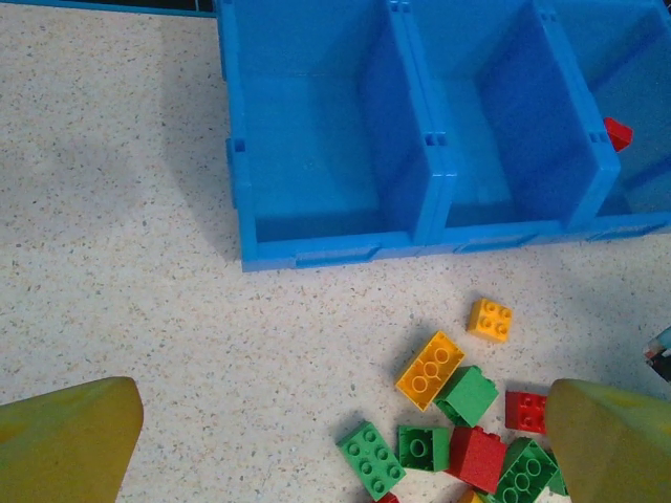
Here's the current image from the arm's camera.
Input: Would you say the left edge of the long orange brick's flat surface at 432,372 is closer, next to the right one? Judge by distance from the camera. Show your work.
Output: Normal (right, down, forward): (0.14, -0.35, -0.93)
Result: Yep
